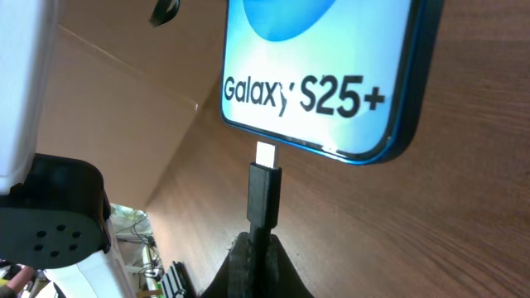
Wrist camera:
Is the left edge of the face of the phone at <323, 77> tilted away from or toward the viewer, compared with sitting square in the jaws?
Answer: away
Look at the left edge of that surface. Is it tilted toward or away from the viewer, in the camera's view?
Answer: away
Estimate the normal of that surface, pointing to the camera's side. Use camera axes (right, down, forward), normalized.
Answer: (-0.80, 0.00, -0.60)
